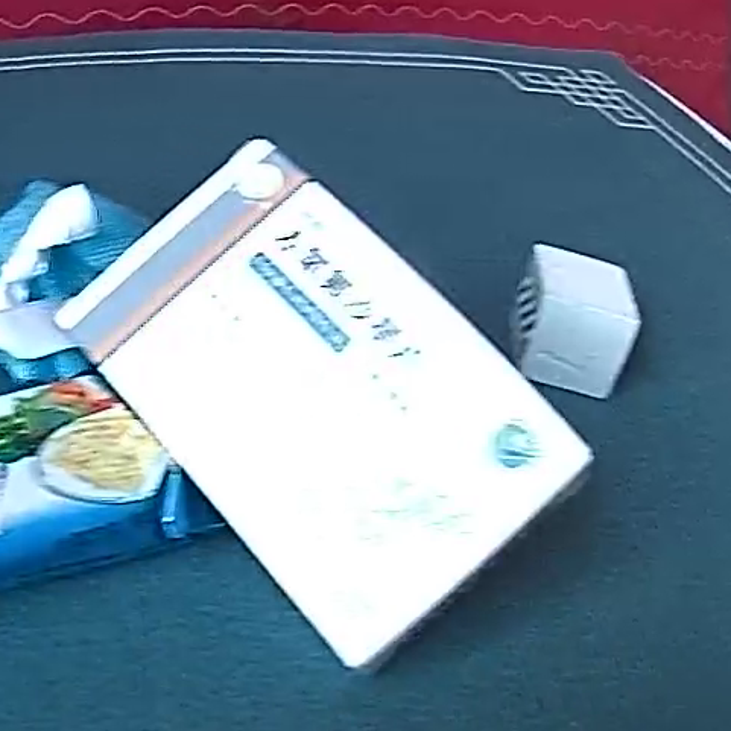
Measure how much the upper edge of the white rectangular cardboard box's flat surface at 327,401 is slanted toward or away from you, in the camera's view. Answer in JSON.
{"direction": "away", "degrees": 16}
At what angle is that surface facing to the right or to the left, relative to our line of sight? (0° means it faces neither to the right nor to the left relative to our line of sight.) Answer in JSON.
{"direction": "left", "degrees": 6}
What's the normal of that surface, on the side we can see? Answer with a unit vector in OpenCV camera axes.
[-0.06, -0.31, -0.95]
